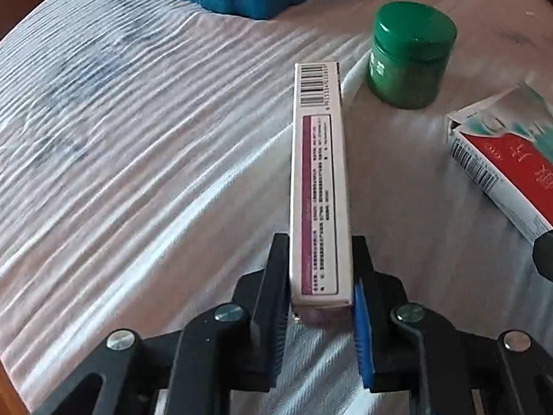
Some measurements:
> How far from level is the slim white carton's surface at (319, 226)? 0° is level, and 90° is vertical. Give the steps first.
Normal (right, down, forward): x=-0.12, y=-0.47, z=-0.88
Up: x=-0.07, y=-0.48, z=-0.87
Result: 3 degrees
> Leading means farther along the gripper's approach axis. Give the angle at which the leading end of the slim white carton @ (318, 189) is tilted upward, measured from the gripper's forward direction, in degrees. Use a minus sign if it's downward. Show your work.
Ends: upper (318, 61); lower (319, 316)
Axis, lower to upper (right, down, forward): x=0.06, y=-0.87, z=0.49
Fingers: x=0.09, y=-0.40, z=0.91
Result: 37
